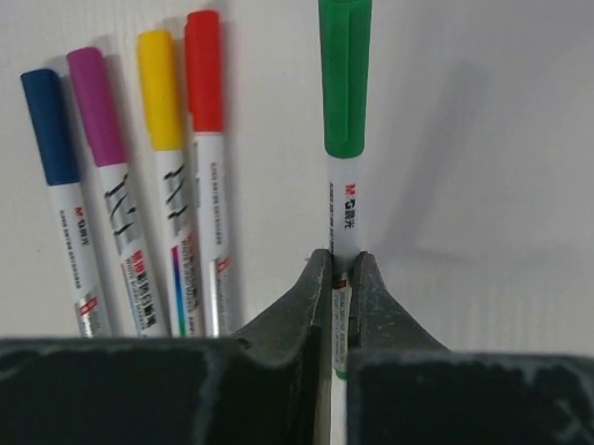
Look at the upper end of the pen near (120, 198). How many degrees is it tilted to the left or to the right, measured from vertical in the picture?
left by 14 deg
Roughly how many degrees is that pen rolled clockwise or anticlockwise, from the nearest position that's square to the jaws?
anticlockwise by 12 deg
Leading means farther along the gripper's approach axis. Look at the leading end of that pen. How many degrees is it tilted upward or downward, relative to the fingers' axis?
up by 49 deg
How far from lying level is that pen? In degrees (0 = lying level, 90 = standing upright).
1 deg
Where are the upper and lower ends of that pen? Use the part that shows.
(81, 48) and (156, 338)
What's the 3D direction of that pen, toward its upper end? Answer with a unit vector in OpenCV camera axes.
x=-0.19, y=-0.97, z=-0.16
